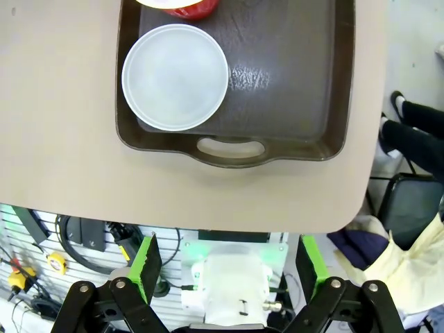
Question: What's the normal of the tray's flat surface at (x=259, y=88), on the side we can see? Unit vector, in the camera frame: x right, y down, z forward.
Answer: x=-0.01, y=0.32, z=-0.95

